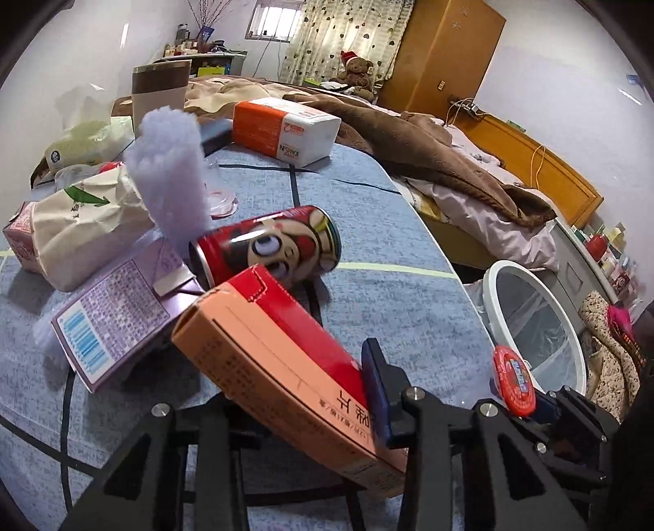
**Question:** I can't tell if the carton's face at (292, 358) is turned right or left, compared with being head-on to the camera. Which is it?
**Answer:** Right

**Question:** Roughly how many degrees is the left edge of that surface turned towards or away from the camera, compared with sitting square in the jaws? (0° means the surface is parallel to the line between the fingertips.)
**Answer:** 45° towards the camera

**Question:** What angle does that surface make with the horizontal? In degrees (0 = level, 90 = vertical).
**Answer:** 34°

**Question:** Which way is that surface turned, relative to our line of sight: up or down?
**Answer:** Up

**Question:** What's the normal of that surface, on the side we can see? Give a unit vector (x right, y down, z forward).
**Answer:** (0.72, -0.62, -0.32)

